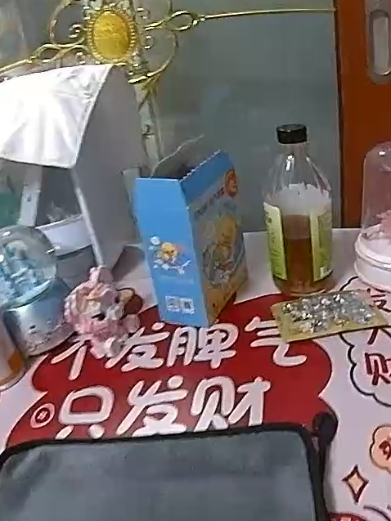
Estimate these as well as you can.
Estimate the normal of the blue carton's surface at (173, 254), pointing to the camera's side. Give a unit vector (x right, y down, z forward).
[-0.44, 0.49, -0.75]
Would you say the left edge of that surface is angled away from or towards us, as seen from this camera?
Away.
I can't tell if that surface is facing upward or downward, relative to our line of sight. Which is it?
Down.
